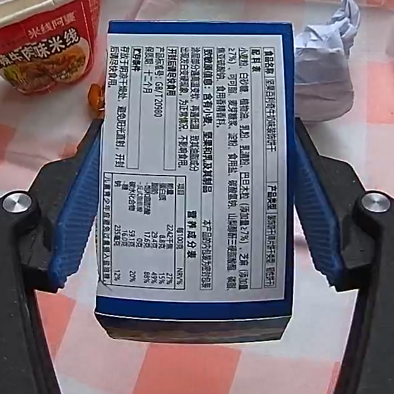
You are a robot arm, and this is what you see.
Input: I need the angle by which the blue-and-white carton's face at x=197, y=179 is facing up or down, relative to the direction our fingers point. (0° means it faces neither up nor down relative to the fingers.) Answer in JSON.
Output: {"direction": "up", "degrees": 35}
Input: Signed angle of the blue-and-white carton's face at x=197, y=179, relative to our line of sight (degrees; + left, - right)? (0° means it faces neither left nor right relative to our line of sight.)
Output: 2
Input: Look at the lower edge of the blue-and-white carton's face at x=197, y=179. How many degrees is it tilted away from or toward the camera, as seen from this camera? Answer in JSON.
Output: {"direction": "away", "degrees": 1}
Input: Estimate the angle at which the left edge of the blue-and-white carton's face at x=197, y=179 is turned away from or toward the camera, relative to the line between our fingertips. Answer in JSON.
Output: {"direction": "away", "degrees": 2}
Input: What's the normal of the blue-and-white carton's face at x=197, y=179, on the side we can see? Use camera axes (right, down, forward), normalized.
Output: x=-0.04, y=0.07, z=-1.00
